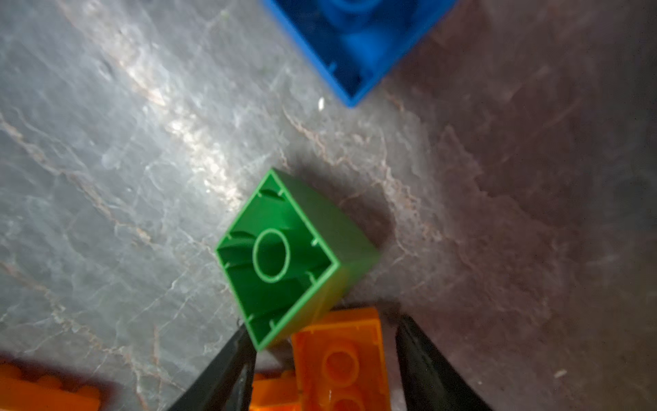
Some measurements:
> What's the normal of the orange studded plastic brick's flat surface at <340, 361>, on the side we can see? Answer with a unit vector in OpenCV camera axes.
[-0.05, 0.11, -0.99]
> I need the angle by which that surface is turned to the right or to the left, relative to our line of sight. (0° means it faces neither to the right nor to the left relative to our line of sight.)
1 degree to the left.
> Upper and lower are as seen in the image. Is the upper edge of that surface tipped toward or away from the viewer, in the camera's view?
Toward the viewer.
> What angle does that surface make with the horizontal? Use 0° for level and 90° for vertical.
18 degrees.
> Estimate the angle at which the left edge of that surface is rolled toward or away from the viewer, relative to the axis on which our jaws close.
5 degrees away from the viewer.
